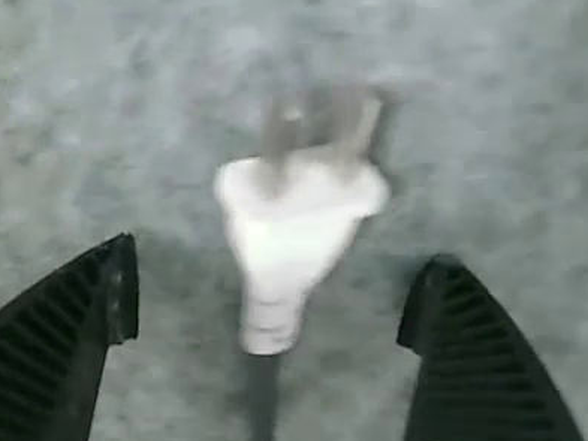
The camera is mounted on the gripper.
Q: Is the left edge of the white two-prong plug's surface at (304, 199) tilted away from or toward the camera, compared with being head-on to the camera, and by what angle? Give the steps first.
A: Normal (right, down, forward): x=0.02, y=0.44, z=-0.90
Result: toward by 2 degrees
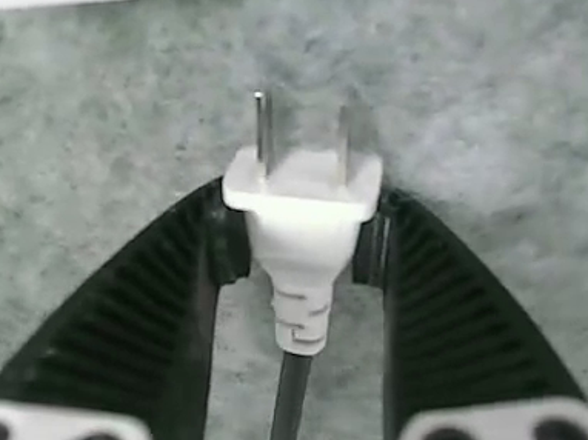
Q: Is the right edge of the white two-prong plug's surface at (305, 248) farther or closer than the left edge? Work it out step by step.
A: Normal (right, down, forward): x=-0.15, y=0.72, z=-0.68
Result: closer
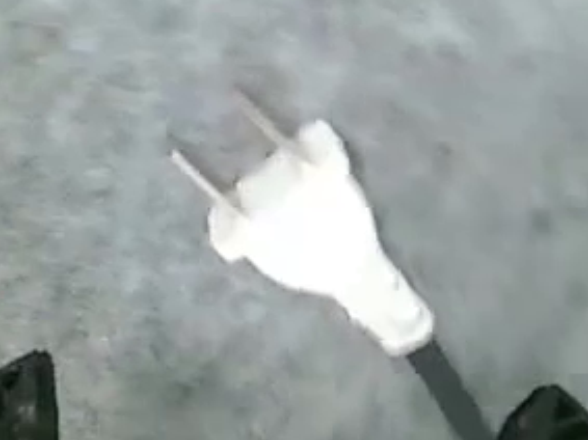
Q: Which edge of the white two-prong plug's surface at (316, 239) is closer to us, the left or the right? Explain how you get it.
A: Normal (right, down, forward): x=0.13, y=0.45, z=-0.88
Result: left
